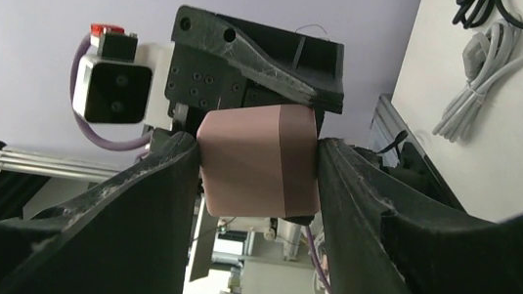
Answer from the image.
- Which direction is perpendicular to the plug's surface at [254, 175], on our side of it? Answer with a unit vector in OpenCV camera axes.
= x=-0.16, y=0.44, z=-0.88
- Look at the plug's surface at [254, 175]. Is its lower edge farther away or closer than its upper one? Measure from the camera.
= farther away
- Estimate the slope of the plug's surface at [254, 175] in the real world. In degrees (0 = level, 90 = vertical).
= 82 degrees
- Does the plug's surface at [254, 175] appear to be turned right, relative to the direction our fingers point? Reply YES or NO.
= NO
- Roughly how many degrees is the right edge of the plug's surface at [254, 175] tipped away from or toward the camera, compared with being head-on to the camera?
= toward by 12 degrees
